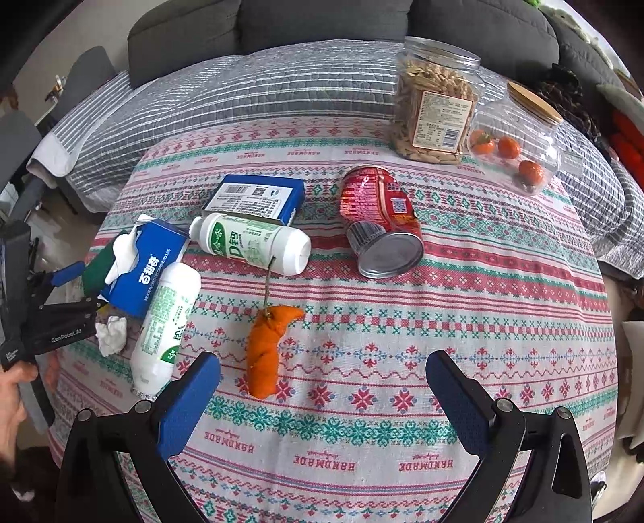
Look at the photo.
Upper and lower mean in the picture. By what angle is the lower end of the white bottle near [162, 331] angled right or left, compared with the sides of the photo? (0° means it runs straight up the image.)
19 degrees left.
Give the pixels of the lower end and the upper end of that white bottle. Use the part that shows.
[143, 398] and [188, 266]
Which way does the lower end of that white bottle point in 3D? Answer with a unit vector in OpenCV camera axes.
[-0.23, 0.85, -0.46]
